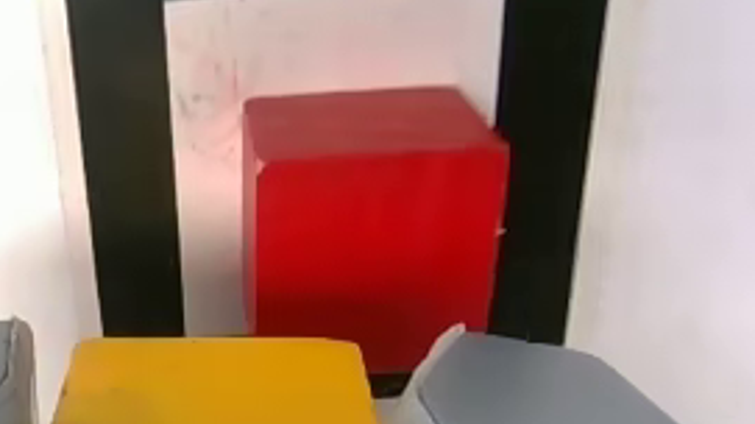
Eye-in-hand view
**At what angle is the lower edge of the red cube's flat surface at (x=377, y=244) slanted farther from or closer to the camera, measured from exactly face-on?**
22° farther from the camera

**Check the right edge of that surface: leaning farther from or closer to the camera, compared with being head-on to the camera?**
farther from the camera

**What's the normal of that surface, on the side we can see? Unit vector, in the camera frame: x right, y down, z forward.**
(0.18, 0.35, -0.92)

